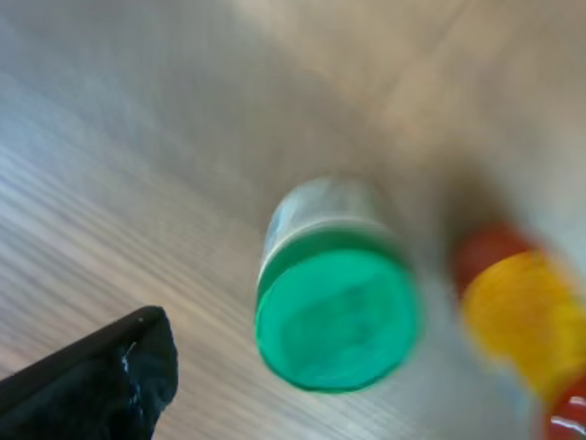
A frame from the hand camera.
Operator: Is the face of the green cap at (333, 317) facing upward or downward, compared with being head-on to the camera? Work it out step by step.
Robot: Normal (right, down, forward): [0.00, 0.33, -0.94]
Result: Down.
